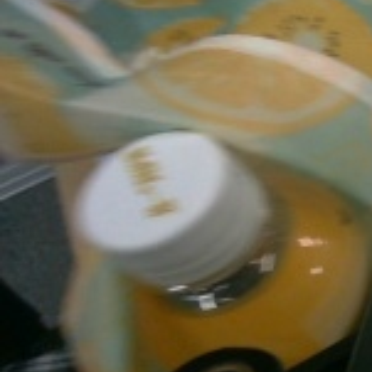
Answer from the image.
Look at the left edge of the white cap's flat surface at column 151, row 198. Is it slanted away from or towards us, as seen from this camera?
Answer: Away from us
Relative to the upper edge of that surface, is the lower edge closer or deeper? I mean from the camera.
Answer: Closer
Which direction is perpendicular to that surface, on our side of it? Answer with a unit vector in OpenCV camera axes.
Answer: x=-0.44, y=-0.50, z=-0.75
